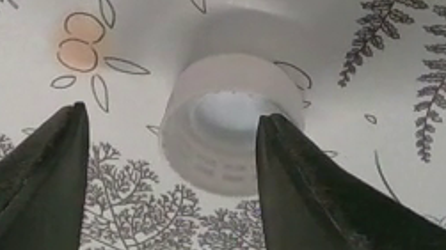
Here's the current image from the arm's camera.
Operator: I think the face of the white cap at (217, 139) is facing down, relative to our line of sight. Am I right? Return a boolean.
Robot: true
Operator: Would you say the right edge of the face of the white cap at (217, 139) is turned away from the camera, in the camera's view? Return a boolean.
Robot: false
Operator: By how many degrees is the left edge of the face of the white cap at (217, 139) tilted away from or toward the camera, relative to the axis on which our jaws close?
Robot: away by 11°
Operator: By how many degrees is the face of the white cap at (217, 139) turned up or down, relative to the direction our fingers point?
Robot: up by 15°
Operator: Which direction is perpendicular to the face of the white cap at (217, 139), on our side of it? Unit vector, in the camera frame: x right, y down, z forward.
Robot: (-0.15, 0.66, -0.73)
